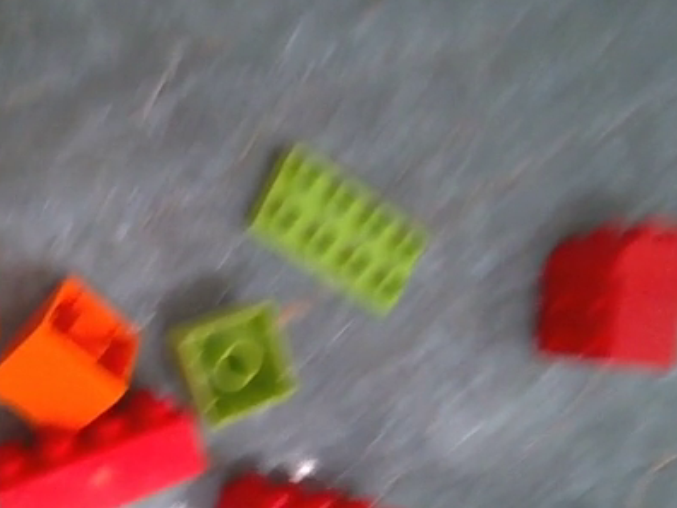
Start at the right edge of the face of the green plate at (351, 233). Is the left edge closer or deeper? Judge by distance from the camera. closer
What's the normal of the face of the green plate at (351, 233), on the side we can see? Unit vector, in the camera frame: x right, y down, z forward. x=0.53, y=-0.04, z=-0.85
